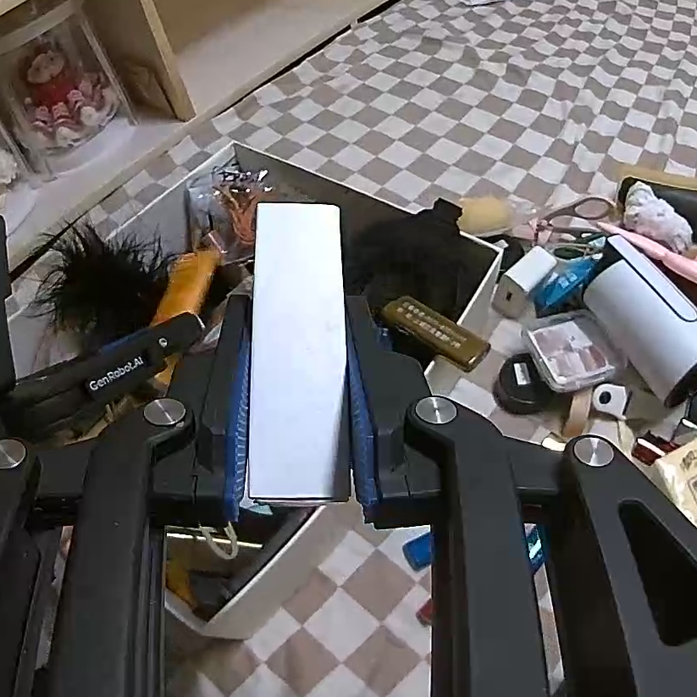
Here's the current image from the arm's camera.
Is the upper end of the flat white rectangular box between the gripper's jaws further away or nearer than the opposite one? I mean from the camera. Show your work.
Ends: upper [297, 202]; lower [296, 506]
Axis, lower to upper (right, down, forward): [-0.04, -0.94, 0.33]
Result: further away
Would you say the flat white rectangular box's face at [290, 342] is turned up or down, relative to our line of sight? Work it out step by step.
Normal (right, down, forward): [0.10, -0.34, -0.94]
Result: up
